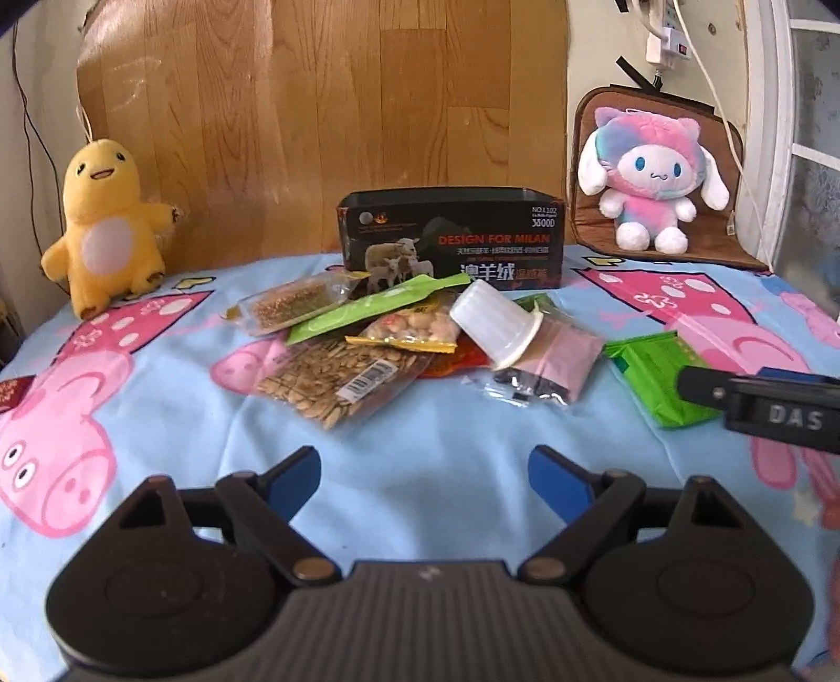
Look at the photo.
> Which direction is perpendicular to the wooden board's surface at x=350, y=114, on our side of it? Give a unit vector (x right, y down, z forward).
[0.08, 0.53, -0.84]
